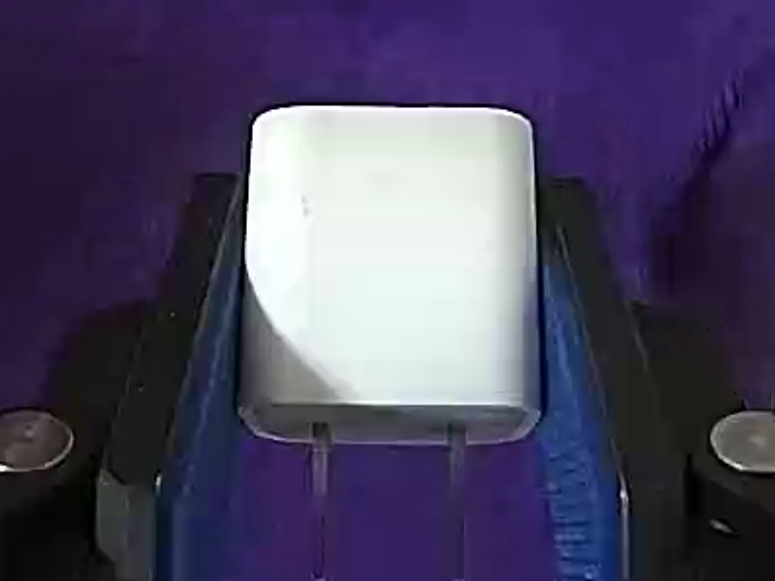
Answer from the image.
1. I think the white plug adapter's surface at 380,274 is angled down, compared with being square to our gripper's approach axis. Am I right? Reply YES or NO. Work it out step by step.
Normal (right, down, forward): (0.00, -0.20, -0.98)
Fingers: (0.00, -0.54, 0.84)
Result: NO
